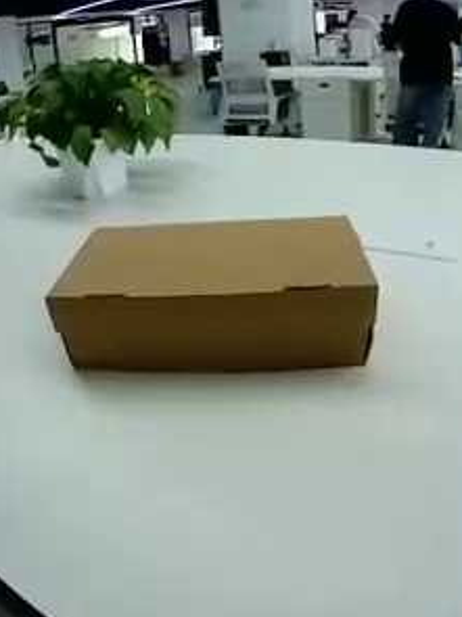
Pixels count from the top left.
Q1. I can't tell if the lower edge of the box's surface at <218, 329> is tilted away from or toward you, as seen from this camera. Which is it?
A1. away

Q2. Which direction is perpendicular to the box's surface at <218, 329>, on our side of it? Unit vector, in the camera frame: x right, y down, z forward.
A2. x=-0.06, y=0.59, z=-0.80

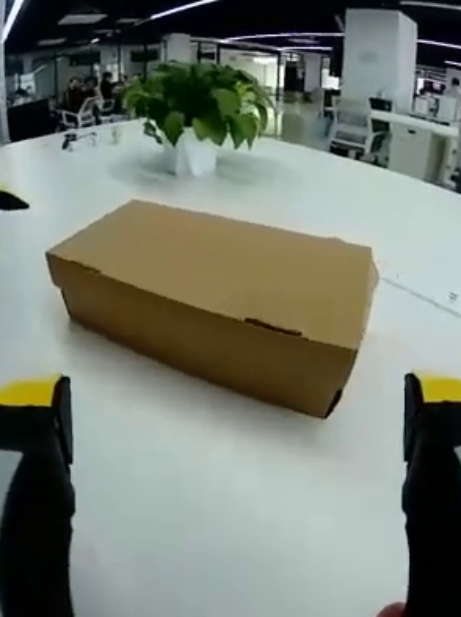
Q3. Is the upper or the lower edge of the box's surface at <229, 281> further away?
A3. upper

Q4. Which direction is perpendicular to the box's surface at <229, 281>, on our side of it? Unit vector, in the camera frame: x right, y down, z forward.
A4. x=0.01, y=-0.77, z=-0.64

